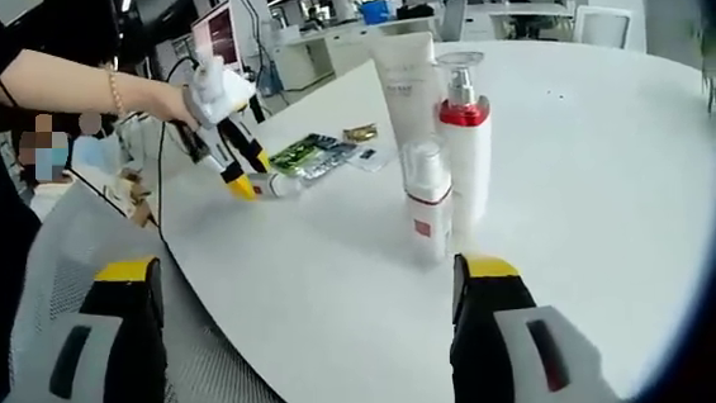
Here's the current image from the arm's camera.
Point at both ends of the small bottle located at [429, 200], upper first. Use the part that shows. [420, 139] and [433, 261]
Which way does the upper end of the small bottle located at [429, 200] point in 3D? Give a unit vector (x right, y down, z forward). x=-0.23, y=-0.82, z=-0.53
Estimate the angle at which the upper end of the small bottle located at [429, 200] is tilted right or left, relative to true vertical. left by 2 degrees
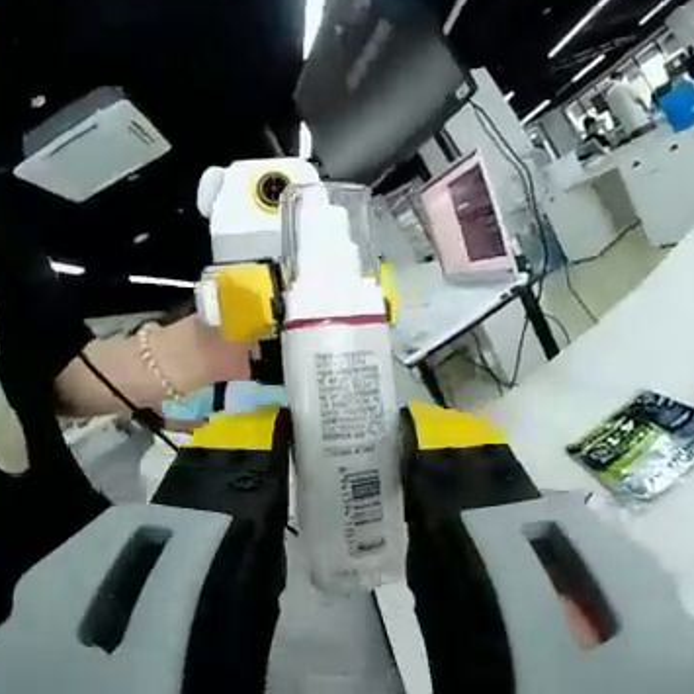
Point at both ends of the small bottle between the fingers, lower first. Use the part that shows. [362, 591] and [324, 183]
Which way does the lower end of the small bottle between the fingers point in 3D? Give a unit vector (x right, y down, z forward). x=0.09, y=0.99, z=-0.10
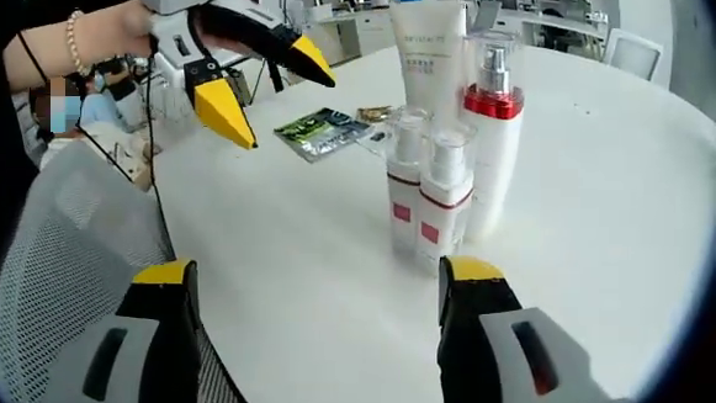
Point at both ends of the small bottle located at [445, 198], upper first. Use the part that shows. [452, 124] and [431, 272]
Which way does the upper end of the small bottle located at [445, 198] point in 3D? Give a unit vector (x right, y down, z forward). x=-0.08, y=-0.79, z=-0.61
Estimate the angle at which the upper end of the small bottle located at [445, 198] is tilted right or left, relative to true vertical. right by 1 degree
